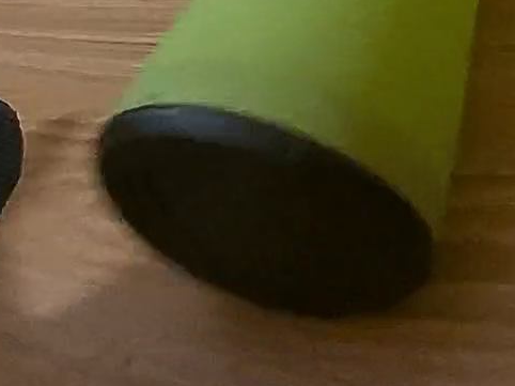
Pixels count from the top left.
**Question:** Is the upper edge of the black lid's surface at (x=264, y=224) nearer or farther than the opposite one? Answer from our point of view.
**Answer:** nearer

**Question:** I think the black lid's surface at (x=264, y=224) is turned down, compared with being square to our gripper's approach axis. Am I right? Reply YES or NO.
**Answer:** YES

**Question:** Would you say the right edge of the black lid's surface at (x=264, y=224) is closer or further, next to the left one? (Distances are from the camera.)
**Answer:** closer

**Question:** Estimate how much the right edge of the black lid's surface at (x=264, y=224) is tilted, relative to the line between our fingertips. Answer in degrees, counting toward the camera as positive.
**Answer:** 14

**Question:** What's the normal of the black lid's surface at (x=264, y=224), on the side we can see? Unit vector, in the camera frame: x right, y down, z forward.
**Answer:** x=-0.28, y=0.78, z=-0.56

